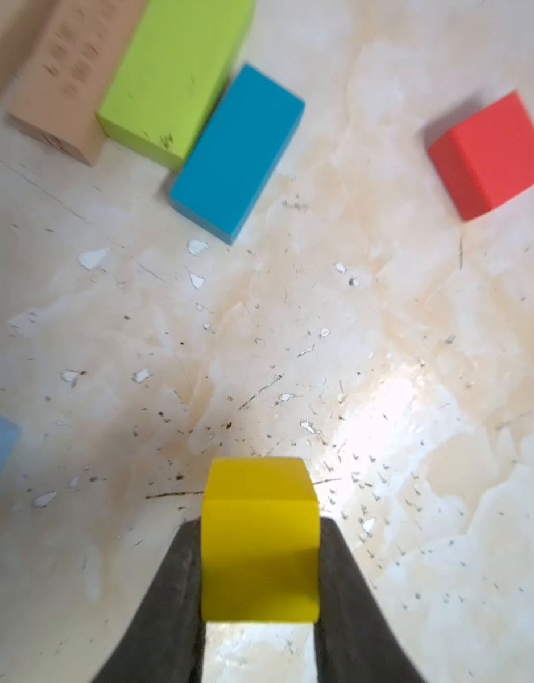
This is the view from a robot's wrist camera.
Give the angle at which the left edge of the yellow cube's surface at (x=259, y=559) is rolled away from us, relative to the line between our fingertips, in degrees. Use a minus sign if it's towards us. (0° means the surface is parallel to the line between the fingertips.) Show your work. Normal (right, down, forward): (0.06, 0.02, -1.00)
Line between the fingertips: (1.00, -0.01, 0.04)
Result: -1
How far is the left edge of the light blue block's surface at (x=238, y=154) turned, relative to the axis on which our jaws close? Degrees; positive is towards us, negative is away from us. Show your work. Normal (right, down, forward): (0.10, -0.01, -0.99)
Line between the fingertips: (1.00, -0.01, 0.04)
Result: 4
